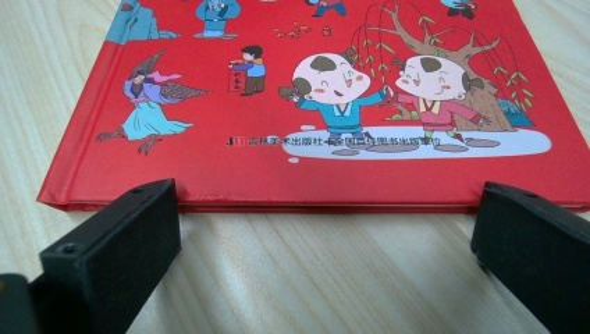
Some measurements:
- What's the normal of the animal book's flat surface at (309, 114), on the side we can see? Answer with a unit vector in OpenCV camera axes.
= (-0.01, -0.44, -0.90)
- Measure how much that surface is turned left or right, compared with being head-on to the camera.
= Right by 2°.
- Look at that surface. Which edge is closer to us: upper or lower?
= The lower edge.
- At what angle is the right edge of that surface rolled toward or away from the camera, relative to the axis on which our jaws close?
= Toward the camera by 1°.
